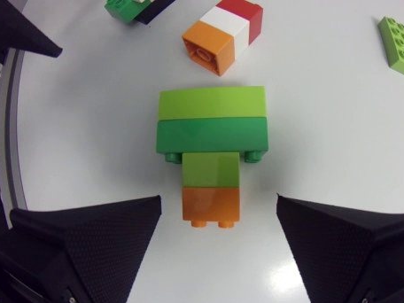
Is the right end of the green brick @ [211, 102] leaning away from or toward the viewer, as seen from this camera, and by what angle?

toward by 8 degrees

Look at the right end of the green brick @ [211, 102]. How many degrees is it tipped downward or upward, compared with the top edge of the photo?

up by 2 degrees

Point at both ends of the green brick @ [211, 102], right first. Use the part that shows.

[265, 101] and [158, 105]

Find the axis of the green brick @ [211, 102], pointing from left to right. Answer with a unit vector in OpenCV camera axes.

[0.98, -0.01, -0.18]

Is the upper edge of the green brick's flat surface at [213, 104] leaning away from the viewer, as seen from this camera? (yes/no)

yes

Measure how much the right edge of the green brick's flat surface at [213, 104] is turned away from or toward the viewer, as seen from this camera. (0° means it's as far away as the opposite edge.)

toward by 7 degrees

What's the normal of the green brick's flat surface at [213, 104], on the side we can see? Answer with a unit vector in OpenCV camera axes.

[-0.18, -0.12, -0.98]

